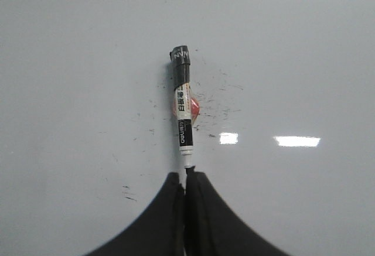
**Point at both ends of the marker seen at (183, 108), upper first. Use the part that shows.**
(180, 45) and (187, 168)

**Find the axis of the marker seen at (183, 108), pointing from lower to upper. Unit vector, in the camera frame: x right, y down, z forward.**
[-0.05, -1.00, 0.04]

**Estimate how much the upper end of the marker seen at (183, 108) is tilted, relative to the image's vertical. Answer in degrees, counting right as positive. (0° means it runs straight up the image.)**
-3

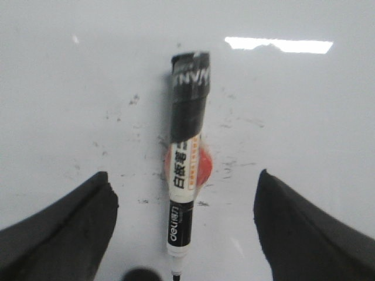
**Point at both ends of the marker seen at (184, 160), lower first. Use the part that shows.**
(175, 280) and (193, 51)

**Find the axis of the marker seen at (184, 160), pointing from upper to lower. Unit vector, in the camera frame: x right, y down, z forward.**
[-0.08, 0.95, 0.30]

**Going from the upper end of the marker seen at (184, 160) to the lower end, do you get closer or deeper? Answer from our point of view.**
deeper

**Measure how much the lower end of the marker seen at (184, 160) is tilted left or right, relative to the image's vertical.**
left by 5 degrees

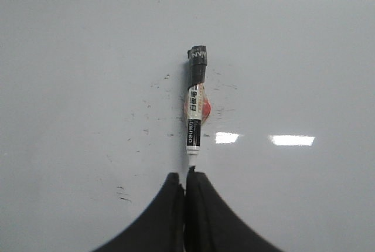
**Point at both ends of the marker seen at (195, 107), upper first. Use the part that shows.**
(199, 45) and (191, 166)

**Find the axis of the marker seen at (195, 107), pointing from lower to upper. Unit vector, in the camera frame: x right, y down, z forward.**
[0.07, -0.99, 0.11]

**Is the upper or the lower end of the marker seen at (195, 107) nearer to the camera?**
lower

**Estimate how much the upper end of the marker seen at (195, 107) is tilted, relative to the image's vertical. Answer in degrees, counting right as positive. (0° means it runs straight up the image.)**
4

